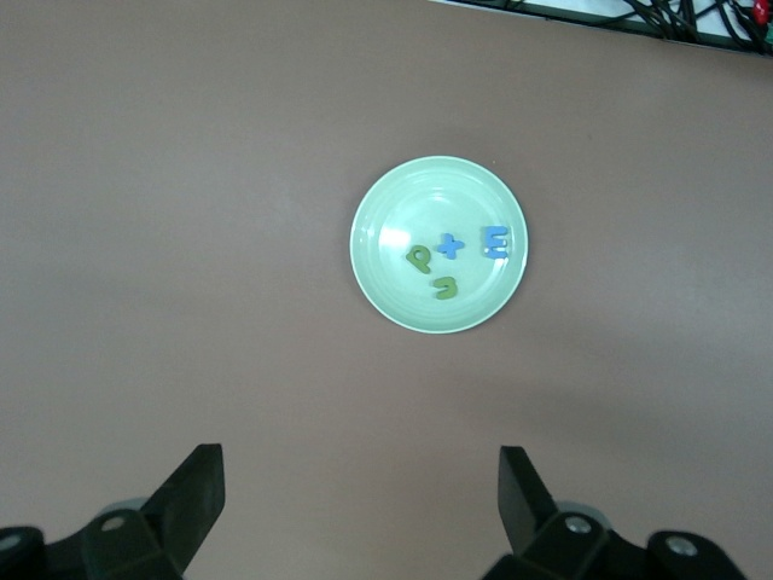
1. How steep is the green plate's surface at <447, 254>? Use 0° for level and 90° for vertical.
1 degree
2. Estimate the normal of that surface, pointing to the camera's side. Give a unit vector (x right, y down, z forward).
[-0.13, 0.05, -0.99]
